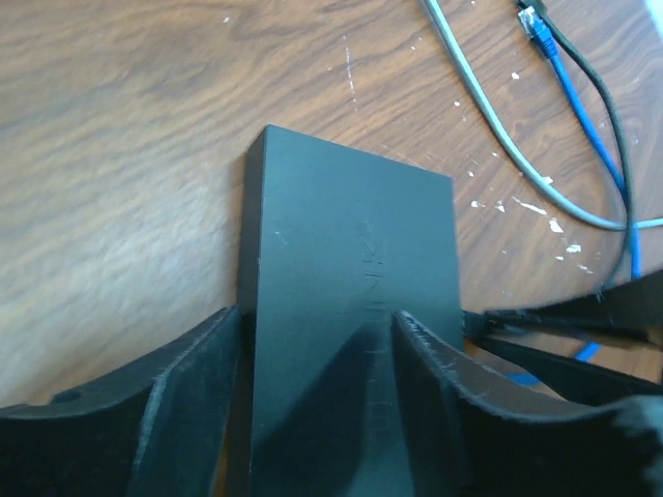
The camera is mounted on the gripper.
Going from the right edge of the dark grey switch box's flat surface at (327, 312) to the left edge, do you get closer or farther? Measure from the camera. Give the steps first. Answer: Normal (right, down, forward): [0.51, -0.23, -0.83]
Result: Closer
